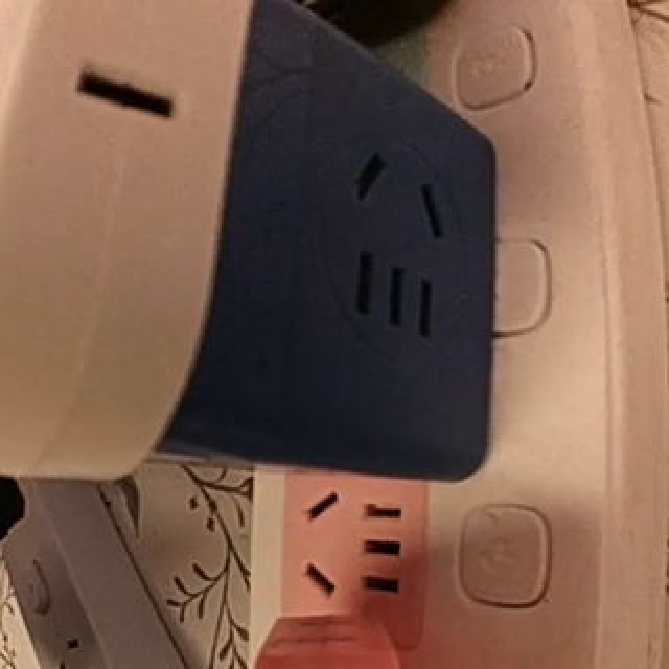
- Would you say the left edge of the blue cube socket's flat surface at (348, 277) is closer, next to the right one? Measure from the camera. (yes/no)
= Yes
